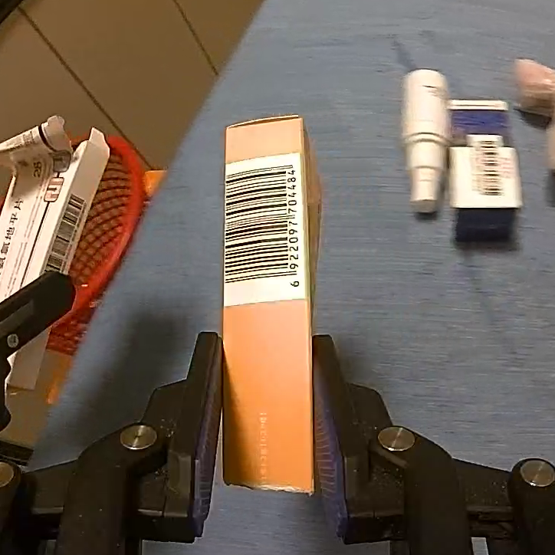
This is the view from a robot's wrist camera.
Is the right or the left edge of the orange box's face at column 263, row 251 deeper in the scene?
left
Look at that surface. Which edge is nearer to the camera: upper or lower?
lower
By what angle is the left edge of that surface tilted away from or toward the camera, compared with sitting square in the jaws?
20 deg away
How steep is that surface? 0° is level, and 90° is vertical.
10 deg
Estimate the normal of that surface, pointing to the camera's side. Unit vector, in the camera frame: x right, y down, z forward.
x=-0.29, y=-0.26, z=-0.92
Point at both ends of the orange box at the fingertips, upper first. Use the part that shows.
column 267, row 116 and column 266, row 493
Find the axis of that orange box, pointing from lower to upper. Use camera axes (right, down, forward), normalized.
x=-0.01, y=-0.95, z=0.30
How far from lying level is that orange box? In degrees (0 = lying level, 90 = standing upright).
9 deg
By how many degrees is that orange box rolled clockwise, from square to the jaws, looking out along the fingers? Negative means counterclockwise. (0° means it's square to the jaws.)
1
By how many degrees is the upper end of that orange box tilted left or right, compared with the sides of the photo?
0 deg
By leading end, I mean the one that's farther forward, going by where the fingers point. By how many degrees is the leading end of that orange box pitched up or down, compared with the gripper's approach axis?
51 deg up
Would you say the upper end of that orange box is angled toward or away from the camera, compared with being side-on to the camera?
away
